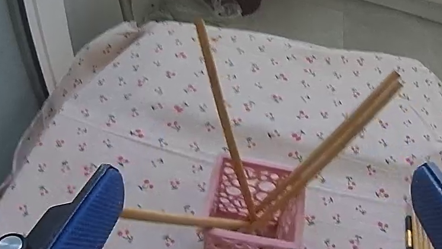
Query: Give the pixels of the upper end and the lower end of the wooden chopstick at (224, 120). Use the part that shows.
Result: (198, 18) and (254, 220)
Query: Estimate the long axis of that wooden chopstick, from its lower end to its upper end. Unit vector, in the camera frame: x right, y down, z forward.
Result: x=-0.26, y=-0.94, z=-0.22
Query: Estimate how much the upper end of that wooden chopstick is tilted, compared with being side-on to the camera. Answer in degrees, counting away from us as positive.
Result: -13
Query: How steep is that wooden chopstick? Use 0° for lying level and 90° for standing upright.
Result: 48 deg
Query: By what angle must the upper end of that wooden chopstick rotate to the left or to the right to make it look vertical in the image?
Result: turn it right by 16 deg
